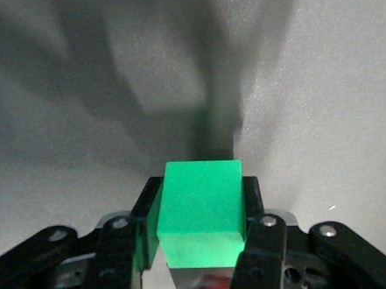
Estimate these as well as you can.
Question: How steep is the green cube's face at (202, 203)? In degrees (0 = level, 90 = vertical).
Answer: 86 degrees

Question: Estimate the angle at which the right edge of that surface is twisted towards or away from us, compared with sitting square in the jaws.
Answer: 0 degrees

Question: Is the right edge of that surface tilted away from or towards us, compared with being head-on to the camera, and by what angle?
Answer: 4 degrees towards

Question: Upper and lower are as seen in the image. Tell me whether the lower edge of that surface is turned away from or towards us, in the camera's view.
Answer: towards

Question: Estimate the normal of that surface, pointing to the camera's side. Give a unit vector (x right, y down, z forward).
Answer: [-0.08, -0.60, -0.80]

